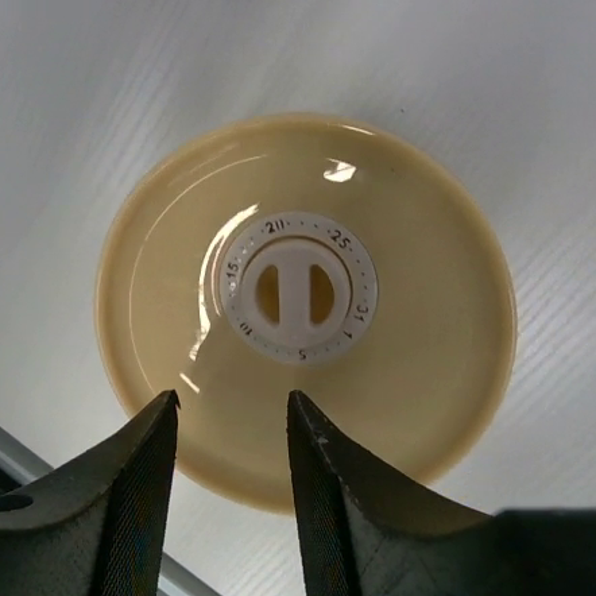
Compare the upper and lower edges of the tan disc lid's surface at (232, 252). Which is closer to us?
the upper edge

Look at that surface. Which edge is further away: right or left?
the left edge

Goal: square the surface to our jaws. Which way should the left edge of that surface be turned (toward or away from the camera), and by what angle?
turn it 12 deg toward the camera

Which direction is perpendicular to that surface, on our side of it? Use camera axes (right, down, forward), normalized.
x=-0.10, y=0.27, z=-0.96

